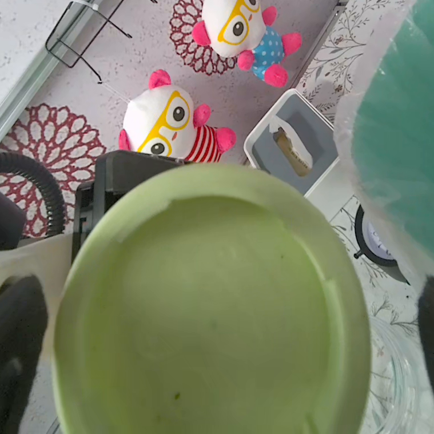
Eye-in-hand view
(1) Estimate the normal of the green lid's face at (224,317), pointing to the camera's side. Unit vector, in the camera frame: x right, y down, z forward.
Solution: [-0.04, 0.12, -0.99]
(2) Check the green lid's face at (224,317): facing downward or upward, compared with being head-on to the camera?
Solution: Down.
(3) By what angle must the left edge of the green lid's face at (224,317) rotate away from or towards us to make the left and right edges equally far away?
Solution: Turn it 1 degree towards us.
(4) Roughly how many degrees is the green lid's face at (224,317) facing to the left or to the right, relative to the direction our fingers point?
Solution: 1 degree right.
